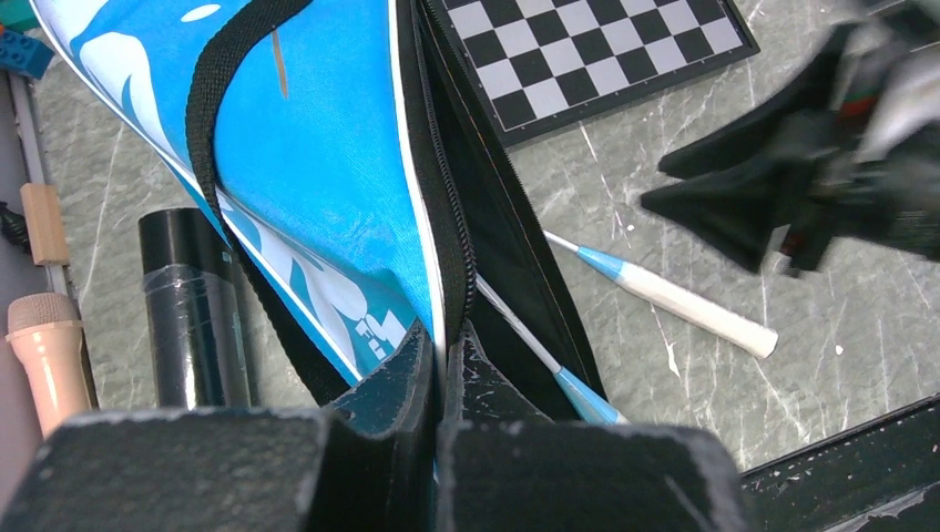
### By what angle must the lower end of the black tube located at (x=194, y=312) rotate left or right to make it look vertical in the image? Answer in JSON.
{"turn": "left", "degrees": 8}

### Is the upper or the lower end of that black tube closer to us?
Lower

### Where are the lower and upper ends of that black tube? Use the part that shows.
(x=208, y=416) and (x=181, y=208)

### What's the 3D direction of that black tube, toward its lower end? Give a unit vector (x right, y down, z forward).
(0.21, 0.97, -0.15)

